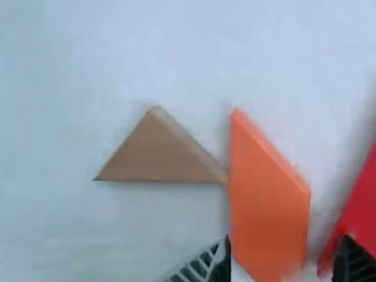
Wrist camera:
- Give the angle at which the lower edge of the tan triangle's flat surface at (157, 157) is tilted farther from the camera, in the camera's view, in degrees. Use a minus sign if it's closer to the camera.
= 16
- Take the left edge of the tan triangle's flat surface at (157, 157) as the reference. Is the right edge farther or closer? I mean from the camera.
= closer
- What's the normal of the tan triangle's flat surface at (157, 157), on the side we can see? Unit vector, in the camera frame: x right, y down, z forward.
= (-0.34, 0.21, -0.92)
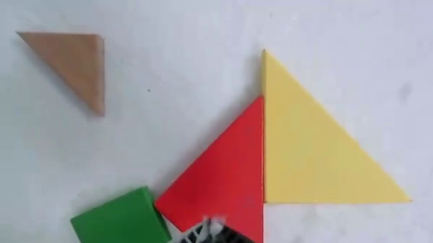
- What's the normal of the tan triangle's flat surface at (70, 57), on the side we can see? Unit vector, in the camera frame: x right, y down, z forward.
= (0.02, 0.01, -1.00)
